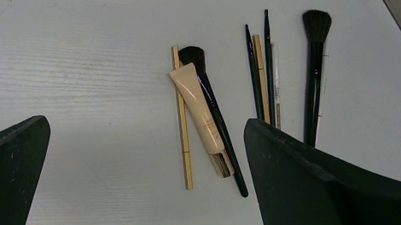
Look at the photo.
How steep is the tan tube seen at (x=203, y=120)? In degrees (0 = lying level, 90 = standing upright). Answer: 2 deg
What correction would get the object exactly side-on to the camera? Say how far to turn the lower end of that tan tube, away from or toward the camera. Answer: turn it 11 deg toward the camera
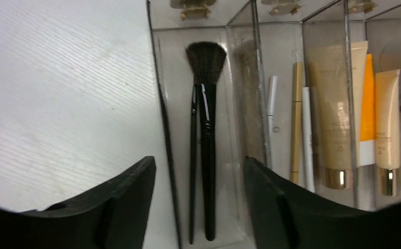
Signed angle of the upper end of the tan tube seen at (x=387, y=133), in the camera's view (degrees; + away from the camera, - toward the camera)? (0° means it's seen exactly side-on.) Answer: -5
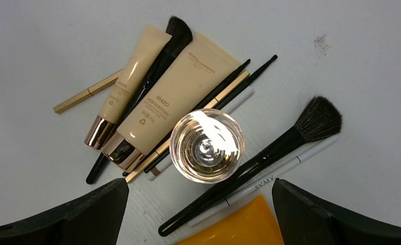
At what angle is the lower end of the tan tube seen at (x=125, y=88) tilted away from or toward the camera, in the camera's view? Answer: 5 deg toward
